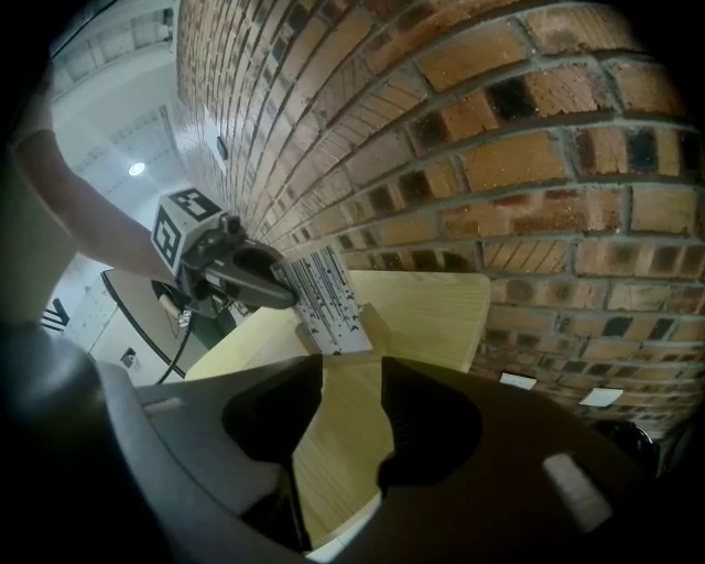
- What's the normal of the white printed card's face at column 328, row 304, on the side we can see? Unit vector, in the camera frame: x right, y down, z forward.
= (-0.26, 0.35, -0.90)
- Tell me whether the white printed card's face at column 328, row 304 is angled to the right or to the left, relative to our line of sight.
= To the left
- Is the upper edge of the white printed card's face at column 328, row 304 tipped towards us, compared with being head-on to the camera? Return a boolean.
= True
